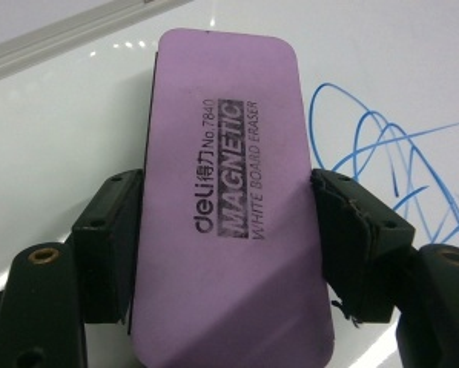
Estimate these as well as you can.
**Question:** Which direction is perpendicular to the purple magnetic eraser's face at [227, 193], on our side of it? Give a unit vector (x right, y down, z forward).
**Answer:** (0.16, -0.35, -0.92)

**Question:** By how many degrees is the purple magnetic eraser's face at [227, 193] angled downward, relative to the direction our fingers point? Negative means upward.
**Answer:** -39

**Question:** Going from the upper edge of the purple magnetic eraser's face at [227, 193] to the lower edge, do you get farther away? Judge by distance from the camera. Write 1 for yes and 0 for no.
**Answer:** 0

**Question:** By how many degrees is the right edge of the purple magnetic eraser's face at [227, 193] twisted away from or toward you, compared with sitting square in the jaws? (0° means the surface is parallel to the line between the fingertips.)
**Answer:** Away from me by 4°.

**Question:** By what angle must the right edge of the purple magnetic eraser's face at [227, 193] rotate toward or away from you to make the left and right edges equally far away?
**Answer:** Turn it toward me by 10°.

